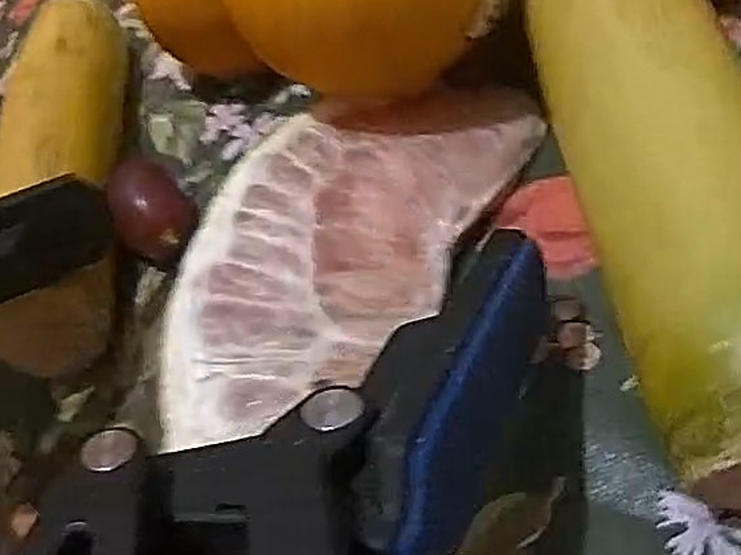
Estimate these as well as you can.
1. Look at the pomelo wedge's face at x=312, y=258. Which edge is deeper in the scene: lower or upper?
Upper.
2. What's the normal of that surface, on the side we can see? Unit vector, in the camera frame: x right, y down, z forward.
(-0.05, -0.51, -0.86)
